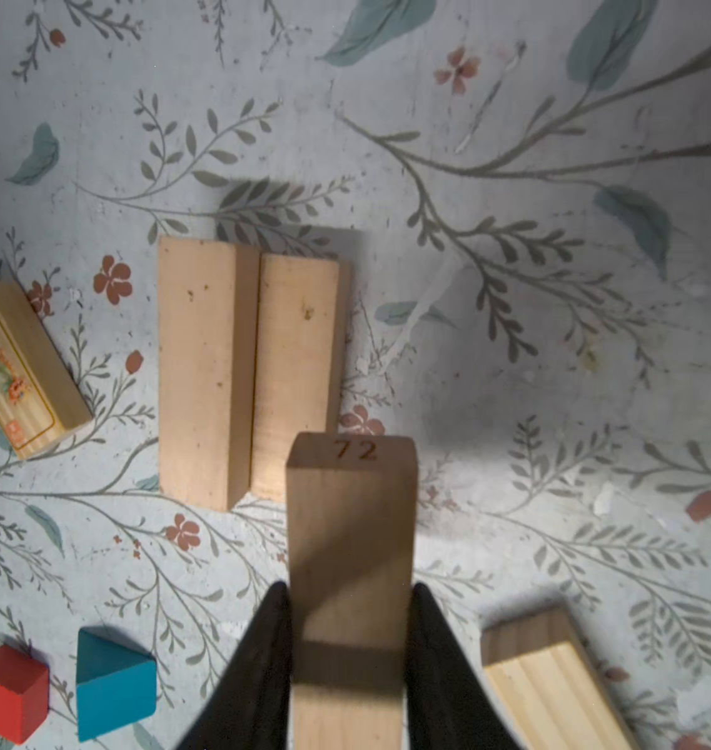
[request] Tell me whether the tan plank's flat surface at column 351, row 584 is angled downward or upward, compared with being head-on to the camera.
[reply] down
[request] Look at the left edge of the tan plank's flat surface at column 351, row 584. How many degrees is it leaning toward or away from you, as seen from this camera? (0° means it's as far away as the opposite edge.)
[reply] away by 6 degrees
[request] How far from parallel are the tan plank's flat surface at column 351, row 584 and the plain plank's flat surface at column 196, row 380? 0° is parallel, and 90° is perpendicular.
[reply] 10 degrees
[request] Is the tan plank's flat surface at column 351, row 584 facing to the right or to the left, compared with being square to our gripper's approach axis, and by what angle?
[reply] left by 5 degrees
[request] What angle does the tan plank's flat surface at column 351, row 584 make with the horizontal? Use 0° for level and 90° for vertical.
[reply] 10 degrees
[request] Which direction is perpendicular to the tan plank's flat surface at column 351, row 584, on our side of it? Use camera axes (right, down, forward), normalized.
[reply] (-0.07, 0.27, -0.96)
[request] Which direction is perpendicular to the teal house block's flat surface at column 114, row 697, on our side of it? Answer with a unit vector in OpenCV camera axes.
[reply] (0.50, 0.26, -0.82)
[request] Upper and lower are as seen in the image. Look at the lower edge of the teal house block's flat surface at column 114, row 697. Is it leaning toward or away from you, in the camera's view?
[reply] away
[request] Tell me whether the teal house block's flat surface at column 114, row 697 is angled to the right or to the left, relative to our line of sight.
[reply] right
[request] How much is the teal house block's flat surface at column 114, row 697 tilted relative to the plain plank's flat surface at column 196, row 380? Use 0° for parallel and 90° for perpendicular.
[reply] 44 degrees
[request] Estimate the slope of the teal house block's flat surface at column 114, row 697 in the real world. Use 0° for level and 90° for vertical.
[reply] 44 degrees
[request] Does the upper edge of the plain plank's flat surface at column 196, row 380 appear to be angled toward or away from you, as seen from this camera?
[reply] toward
